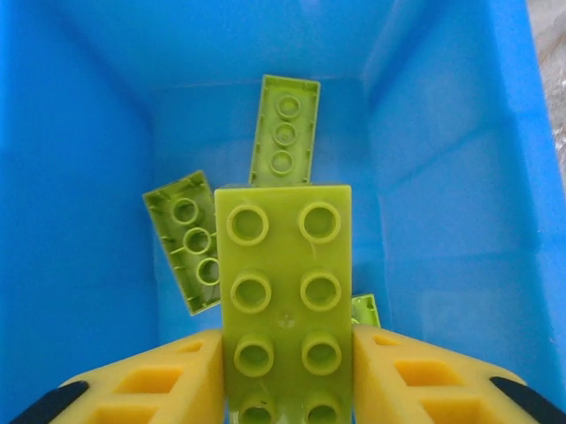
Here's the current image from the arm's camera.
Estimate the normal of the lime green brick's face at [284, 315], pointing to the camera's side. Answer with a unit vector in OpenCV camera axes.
x=-0.01, y=0.10, z=-1.00

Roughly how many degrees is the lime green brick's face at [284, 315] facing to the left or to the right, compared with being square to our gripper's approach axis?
0 degrees

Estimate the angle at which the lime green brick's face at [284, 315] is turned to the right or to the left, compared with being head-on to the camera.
0 degrees

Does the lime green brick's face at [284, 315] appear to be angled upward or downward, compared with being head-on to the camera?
down

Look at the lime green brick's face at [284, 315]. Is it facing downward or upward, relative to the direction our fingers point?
up

